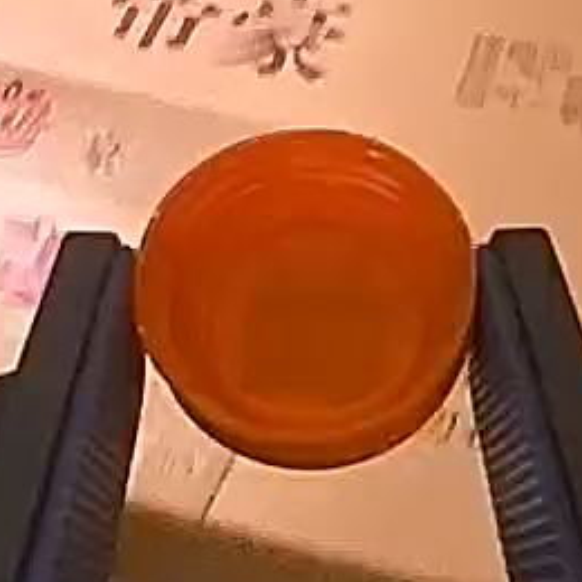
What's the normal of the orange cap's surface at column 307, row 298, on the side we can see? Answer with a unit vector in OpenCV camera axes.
(-0.21, -0.25, -0.95)
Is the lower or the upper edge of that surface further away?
Upper.
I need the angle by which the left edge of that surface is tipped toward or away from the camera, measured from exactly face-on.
Away by 12°.
